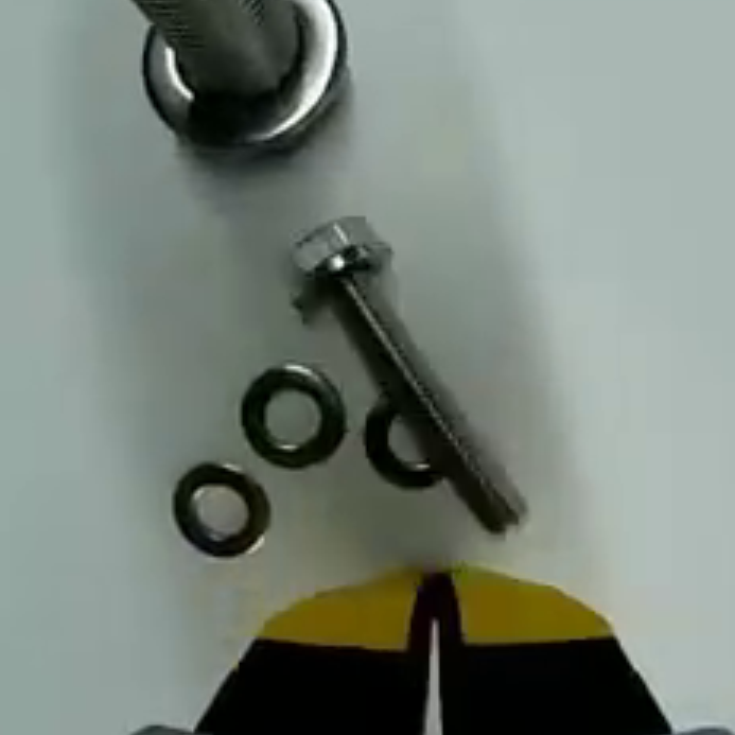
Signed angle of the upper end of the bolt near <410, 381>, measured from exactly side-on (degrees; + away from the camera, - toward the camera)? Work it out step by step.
Ends: upper <312, 231>; lower <510, 528>
Axis, lower to upper (right, down, forward): x=-0.55, y=-0.83, z=-0.06
Result: -7
